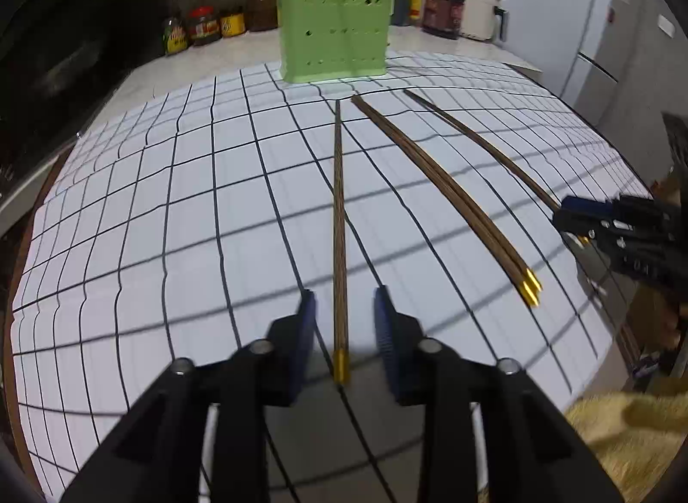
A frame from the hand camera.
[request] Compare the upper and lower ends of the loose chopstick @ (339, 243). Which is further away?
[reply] the upper end
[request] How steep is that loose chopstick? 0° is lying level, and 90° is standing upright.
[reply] 0°
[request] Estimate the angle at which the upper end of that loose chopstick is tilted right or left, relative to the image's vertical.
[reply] 1° left
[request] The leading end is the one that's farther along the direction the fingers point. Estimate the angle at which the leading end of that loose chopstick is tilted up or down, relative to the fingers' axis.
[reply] 39° up
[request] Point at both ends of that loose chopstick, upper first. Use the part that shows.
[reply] (337, 100) and (342, 386)
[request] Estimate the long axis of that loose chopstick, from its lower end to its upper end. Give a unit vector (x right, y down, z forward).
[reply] x=-0.02, y=-0.85, z=0.53
